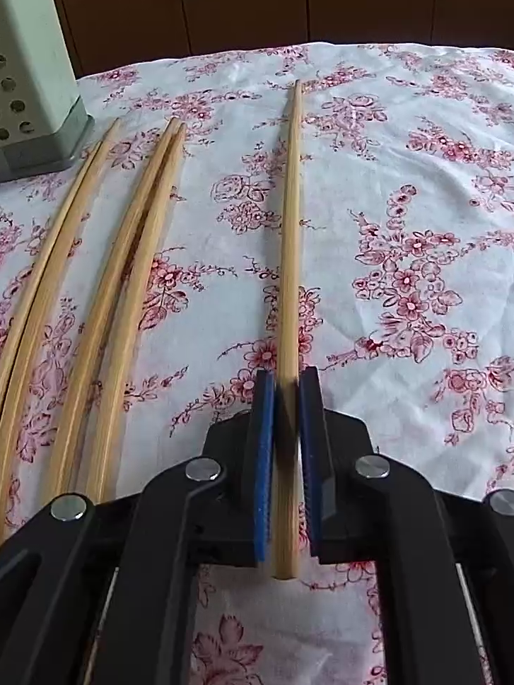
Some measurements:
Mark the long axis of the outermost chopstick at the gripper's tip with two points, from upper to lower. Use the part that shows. (294,80) and (283,579)
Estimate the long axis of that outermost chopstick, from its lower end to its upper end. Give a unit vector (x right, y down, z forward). (0.06, -0.84, 0.54)
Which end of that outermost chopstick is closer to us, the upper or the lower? lower
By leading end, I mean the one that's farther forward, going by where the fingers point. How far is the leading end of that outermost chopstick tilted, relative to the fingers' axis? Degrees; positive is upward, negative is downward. 34
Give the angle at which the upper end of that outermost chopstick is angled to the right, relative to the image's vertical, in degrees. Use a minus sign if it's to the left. 1
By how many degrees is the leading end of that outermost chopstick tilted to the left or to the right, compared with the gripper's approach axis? right by 1°
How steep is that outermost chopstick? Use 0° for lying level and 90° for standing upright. 1°
